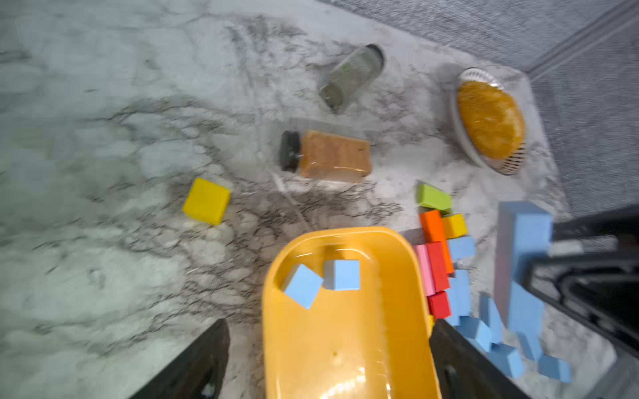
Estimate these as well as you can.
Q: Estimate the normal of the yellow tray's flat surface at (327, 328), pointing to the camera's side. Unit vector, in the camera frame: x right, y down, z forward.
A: x=0.38, y=-0.23, z=-0.90
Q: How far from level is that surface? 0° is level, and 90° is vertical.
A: 0°
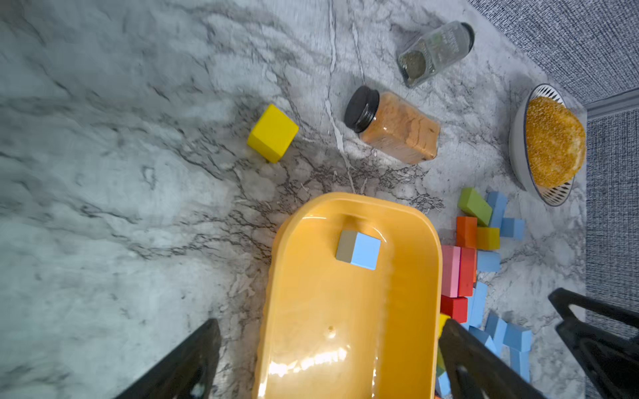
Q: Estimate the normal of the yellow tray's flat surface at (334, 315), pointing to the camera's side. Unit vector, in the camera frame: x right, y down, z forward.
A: x=0.41, y=-0.02, z=-0.91
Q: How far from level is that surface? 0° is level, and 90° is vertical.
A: 1°
